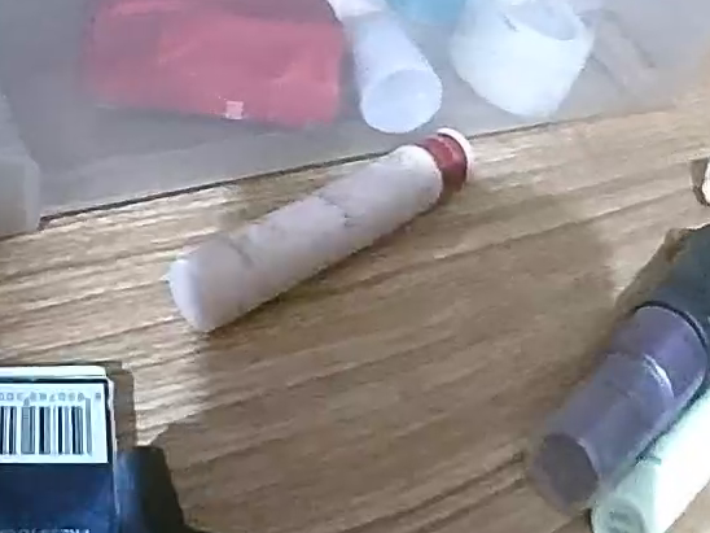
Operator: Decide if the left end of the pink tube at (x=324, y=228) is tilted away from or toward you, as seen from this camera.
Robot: Toward.
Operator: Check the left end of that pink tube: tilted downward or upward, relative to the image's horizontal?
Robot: Down.
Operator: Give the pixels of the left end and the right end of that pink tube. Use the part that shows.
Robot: (x=177, y=310) and (x=469, y=144)
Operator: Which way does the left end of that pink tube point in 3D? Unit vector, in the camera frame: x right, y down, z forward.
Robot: (-0.68, 0.41, -0.61)
